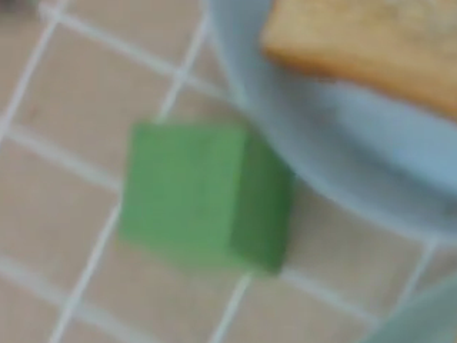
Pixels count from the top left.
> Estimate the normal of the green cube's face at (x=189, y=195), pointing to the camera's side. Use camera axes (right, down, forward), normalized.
x=-0.42, y=-0.26, z=-0.87
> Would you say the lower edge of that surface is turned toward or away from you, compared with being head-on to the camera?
toward
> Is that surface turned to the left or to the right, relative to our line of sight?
left
